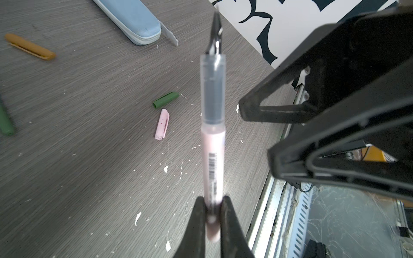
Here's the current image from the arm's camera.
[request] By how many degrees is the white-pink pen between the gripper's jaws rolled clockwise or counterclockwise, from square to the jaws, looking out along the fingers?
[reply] 0 deg
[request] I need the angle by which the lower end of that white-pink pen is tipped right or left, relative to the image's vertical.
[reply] 0 deg
